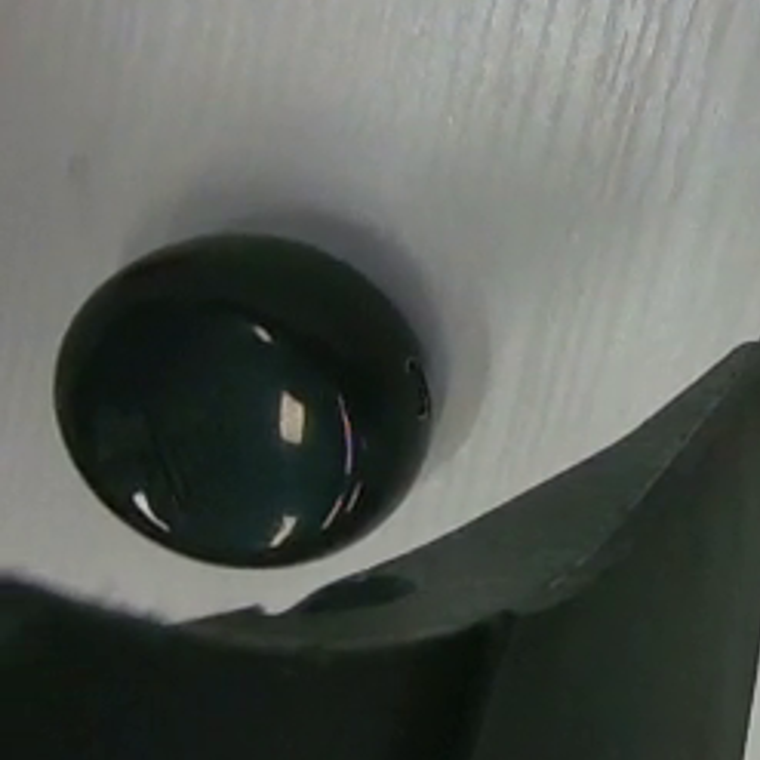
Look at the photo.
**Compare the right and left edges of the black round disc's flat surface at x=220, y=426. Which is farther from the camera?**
left

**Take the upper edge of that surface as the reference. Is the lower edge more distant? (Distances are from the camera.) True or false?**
true

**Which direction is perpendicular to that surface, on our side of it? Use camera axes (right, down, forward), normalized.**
(-0.47, 0.34, -0.82)

